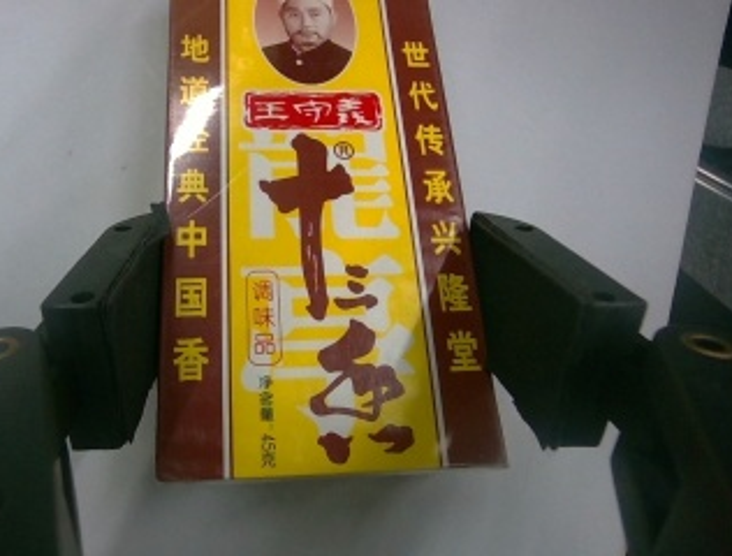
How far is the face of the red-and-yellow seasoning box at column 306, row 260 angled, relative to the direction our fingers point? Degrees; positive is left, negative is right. -6
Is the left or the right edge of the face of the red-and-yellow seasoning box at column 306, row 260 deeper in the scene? the right edge
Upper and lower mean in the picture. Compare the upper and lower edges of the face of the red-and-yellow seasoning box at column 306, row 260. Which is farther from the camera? the upper edge
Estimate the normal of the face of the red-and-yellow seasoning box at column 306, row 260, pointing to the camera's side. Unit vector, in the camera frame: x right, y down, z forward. [0.24, -0.31, -0.92]
